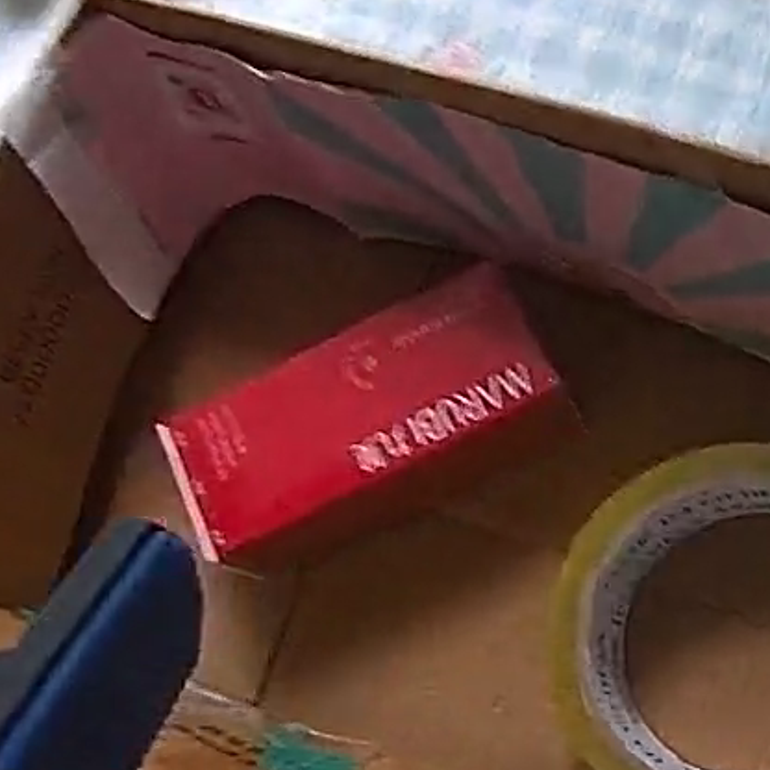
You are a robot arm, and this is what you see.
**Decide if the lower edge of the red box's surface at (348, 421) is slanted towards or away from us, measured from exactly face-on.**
Towards.

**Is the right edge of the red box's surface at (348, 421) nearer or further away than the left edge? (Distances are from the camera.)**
Nearer.

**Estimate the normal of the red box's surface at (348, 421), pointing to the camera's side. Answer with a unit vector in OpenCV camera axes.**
(-0.27, -0.24, -0.93)

